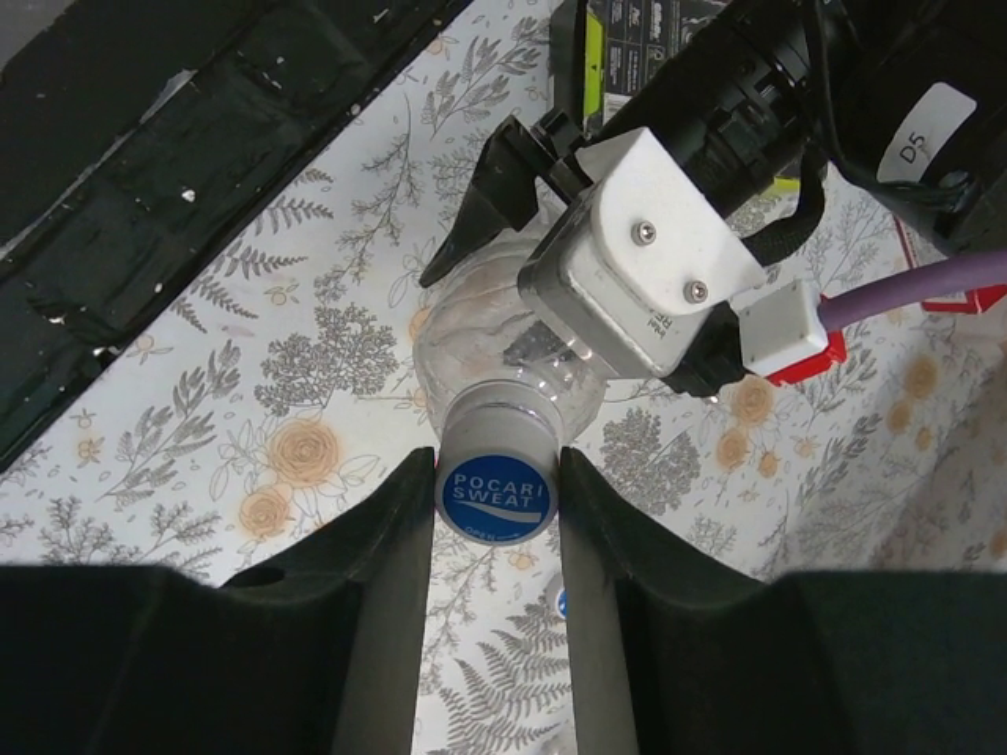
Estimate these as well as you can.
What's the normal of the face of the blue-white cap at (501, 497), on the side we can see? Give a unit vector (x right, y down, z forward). x=-0.04, y=0.31, z=-0.95
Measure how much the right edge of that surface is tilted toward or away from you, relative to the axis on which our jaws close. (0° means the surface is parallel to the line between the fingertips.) Toward by 2°.
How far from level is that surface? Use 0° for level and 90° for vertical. 25°.
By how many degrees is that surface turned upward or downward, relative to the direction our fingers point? Up by 31°.
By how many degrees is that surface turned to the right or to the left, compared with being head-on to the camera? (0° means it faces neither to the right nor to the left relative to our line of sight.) Left by 3°.
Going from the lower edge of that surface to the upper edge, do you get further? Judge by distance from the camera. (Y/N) N
